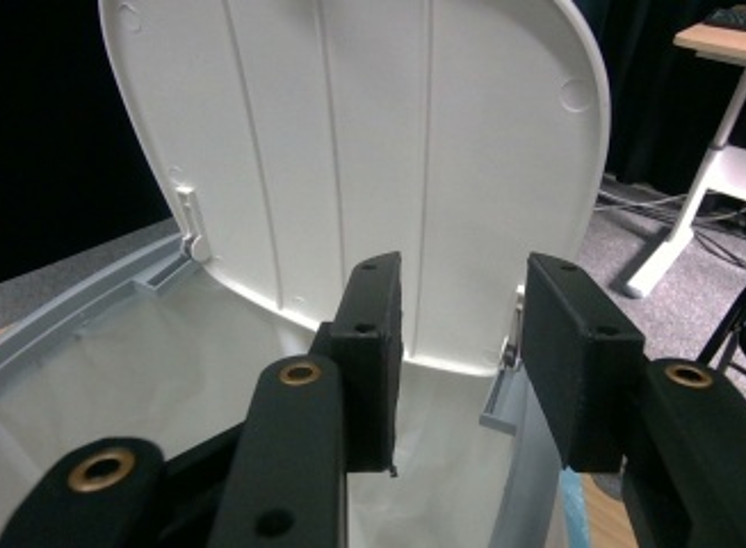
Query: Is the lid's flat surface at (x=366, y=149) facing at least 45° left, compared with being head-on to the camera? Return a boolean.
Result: False
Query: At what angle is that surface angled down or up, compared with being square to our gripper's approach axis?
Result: 23° down.
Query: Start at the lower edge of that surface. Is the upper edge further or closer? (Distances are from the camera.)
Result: Closer.
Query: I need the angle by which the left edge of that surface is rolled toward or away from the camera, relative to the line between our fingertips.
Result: 24° away.
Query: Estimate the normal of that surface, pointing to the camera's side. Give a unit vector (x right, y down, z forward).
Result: x=-0.47, y=0.59, z=-0.66
